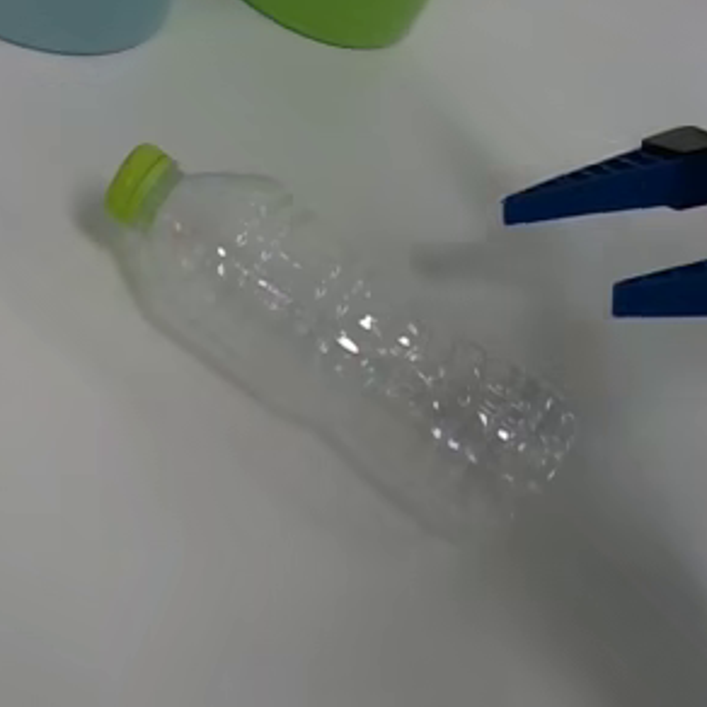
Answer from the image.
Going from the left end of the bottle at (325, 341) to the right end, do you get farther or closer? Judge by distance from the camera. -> Farther.
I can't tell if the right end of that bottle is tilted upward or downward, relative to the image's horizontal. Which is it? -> Down.
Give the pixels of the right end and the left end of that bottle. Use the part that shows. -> (534, 498) and (111, 182)
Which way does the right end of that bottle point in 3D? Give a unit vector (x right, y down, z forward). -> x=0.76, y=0.57, z=0.33
